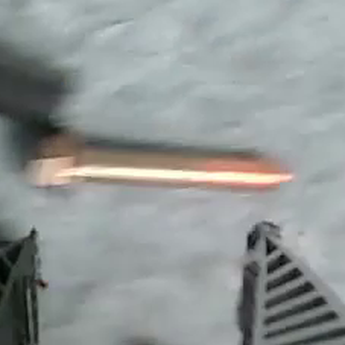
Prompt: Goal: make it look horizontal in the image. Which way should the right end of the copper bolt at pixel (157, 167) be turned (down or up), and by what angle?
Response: turn it up by 3°

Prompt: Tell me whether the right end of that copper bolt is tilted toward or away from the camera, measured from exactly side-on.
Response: away

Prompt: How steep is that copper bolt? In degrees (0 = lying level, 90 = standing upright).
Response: 0°

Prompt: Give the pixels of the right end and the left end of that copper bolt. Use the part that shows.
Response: (292, 175) and (29, 159)

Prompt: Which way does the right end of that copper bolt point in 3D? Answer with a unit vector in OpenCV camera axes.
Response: (0.94, 0.06, 0.32)

